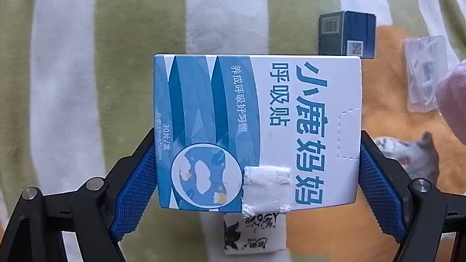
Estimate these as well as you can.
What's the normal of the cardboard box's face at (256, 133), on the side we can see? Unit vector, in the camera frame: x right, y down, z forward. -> x=-0.03, y=0.15, z=-0.99
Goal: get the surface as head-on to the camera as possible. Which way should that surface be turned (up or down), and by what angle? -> Turn it 9° up
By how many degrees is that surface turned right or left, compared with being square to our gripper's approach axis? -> 4° right
